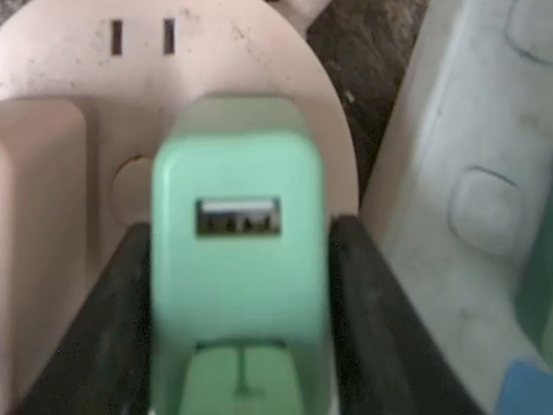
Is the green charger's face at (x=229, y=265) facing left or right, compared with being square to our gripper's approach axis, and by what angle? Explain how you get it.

Normal (right, down, forward): (0.09, 0.26, -0.96)
Fingers: (-0.06, -0.78, 0.62)
Result: 2° right

